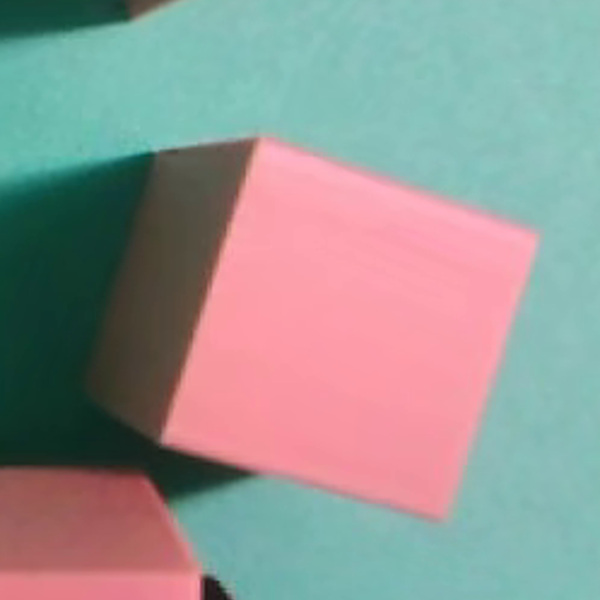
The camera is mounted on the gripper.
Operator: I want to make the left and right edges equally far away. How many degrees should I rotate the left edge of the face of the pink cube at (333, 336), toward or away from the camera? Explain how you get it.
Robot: Normal (right, down, forward): (0.40, 0.09, -0.91)
Result: turn it 25 degrees away from the camera
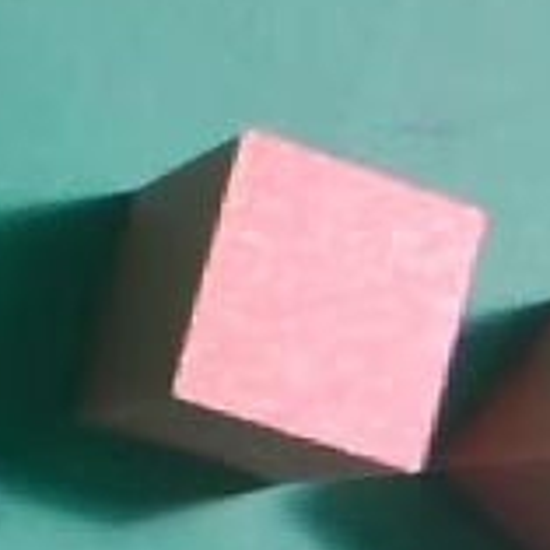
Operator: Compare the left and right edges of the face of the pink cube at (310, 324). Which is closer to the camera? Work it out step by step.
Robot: Normal (right, down, forward): (0.43, -0.18, -0.89)
Result: left
